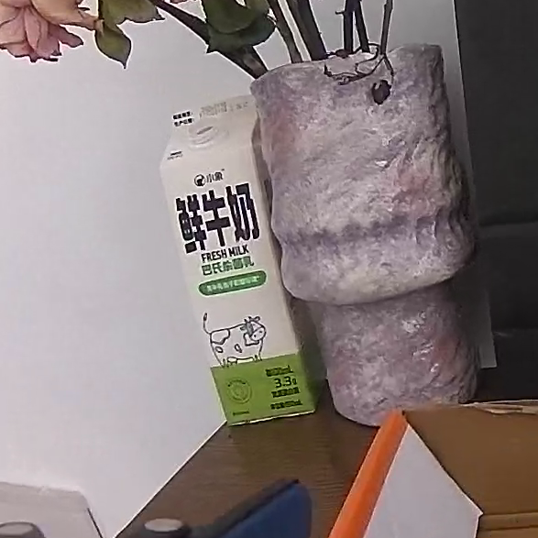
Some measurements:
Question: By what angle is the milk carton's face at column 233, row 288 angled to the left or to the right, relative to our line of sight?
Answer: 17° to the left

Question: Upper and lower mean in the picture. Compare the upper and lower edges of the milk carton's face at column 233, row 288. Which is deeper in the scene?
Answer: the lower edge

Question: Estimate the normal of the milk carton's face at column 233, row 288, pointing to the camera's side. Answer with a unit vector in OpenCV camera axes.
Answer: [-0.24, 0.23, -0.94]

